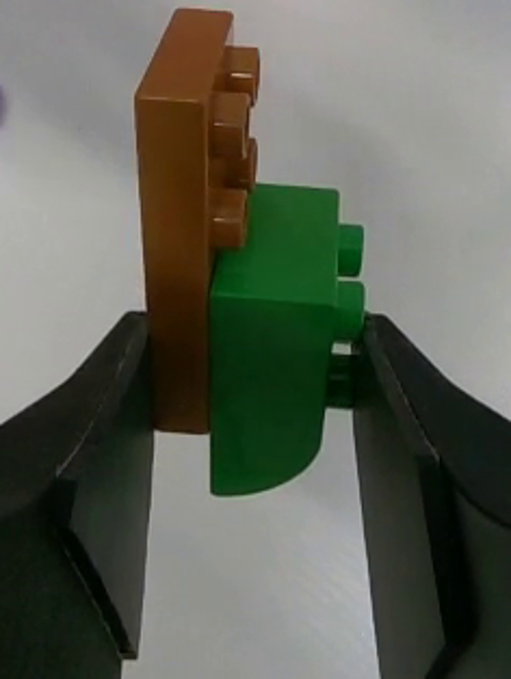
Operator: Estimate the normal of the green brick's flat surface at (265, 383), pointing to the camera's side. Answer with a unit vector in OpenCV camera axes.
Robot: [-0.09, 0.60, -0.79]
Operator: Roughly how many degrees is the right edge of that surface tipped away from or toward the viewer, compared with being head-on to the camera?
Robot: toward the viewer by 6 degrees
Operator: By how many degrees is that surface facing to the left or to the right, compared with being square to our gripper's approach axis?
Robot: to the left by 5 degrees
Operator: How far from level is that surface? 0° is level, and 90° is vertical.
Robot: 32 degrees
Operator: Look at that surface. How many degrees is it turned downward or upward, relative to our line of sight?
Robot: downward by 40 degrees
